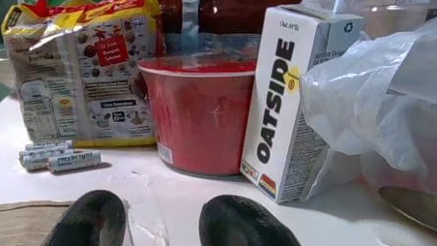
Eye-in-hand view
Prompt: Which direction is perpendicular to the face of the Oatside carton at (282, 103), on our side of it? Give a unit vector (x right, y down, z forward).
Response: x=-0.85, y=0.15, z=-0.50

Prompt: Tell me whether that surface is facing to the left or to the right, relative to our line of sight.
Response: left

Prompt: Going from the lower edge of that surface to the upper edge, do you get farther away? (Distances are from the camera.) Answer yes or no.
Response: no

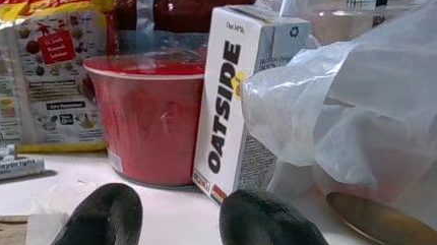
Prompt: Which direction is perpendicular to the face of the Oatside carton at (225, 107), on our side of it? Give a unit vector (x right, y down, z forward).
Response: x=-0.82, y=0.15, z=-0.55

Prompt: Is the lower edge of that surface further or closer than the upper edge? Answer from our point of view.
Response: further

